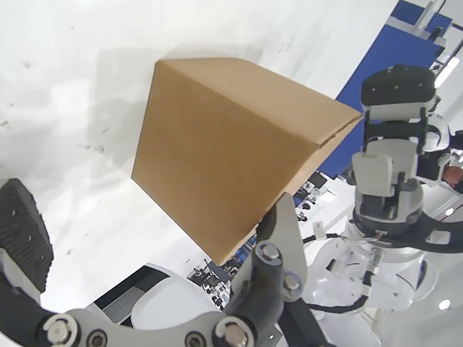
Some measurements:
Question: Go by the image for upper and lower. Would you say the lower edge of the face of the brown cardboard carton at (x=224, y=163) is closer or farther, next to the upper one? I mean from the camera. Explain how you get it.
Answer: Normal (right, down, forward): [-0.46, 0.34, -0.82]
Result: farther

